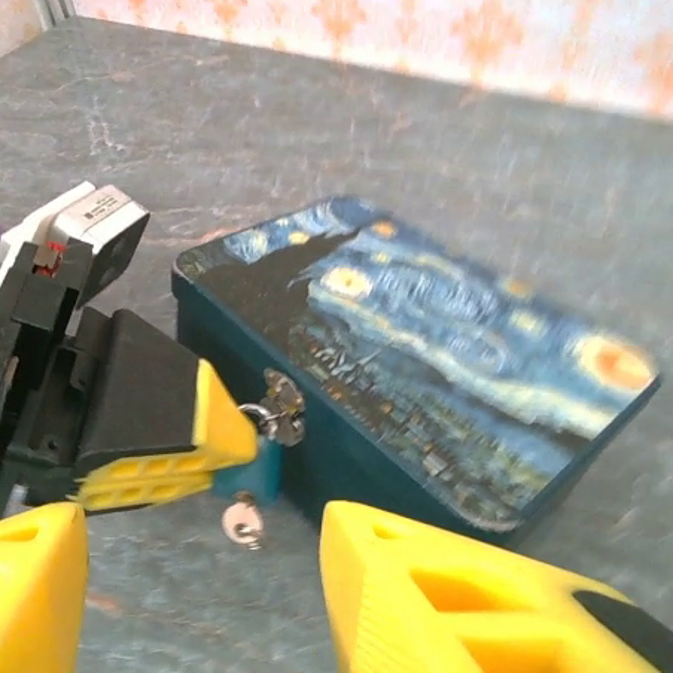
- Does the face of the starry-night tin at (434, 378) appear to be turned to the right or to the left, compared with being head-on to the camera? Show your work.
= Normal (right, down, forward): x=0.12, y=-0.70, z=-0.70
Result: right
